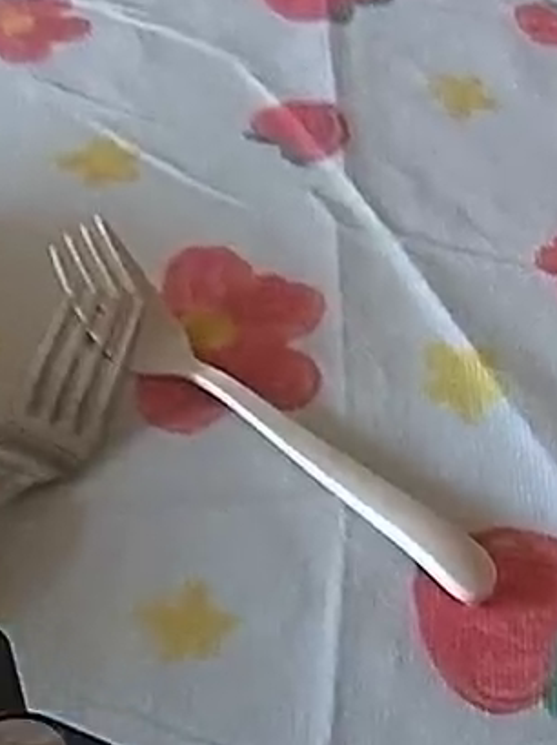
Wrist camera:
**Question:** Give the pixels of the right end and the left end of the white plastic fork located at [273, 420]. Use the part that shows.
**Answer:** [487, 596] and [51, 247]

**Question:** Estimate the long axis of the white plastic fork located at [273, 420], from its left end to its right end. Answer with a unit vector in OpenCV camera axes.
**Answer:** (0.72, 0.53, -0.45)

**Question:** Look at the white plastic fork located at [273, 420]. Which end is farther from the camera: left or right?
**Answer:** left

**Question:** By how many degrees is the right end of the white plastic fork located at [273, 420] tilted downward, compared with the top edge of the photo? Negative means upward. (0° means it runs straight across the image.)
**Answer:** 39

